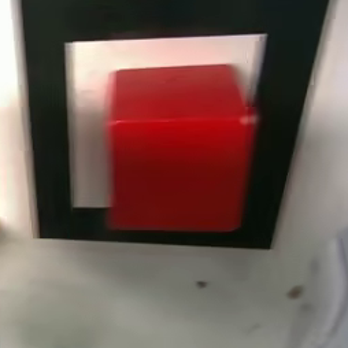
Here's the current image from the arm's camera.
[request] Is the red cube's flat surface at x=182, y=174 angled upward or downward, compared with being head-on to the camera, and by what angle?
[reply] 33 deg down.
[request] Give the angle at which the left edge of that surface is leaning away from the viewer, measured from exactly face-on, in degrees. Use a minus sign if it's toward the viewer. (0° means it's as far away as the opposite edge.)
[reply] -4
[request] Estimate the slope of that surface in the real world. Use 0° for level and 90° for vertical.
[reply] 2 deg.
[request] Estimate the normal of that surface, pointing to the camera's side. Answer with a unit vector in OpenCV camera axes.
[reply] (0.04, 0.55, -0.83)
